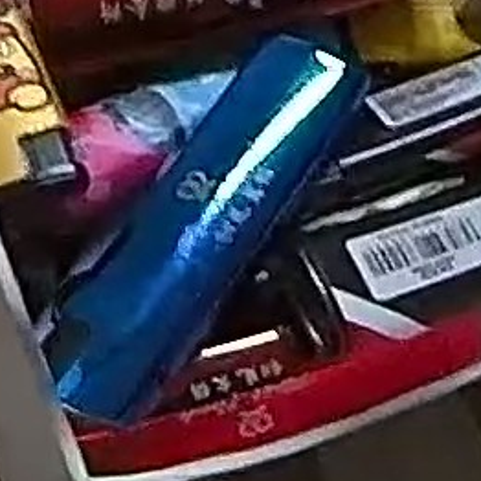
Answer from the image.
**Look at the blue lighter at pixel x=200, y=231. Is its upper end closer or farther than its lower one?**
farther

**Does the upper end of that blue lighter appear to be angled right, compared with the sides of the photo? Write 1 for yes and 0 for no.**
1

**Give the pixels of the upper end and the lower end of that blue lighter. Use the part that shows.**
x=323, y=43 and x=66, y=409

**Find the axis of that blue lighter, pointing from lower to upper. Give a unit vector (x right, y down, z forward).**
x=0.50, y=-0.82, z=0.28

